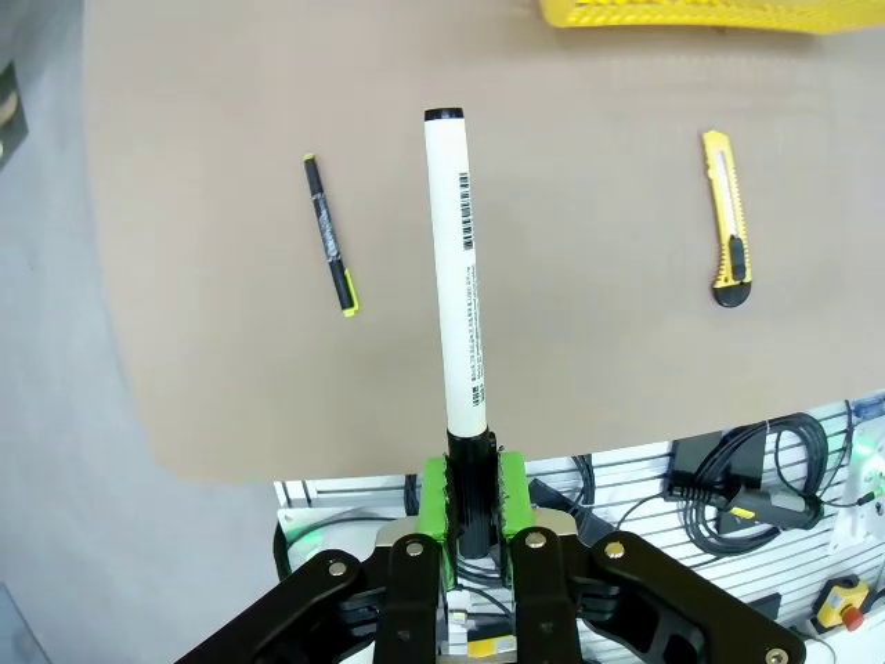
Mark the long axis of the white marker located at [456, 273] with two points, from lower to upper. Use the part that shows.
[468, 437] and [443, 109]
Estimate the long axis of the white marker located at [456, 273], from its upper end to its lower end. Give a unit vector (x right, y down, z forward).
[0.08, 0.94, 0.34]
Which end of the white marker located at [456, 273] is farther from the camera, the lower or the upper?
the lower end
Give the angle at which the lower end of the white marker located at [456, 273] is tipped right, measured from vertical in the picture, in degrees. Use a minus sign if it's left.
4
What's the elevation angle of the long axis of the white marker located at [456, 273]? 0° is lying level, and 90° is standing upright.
7°
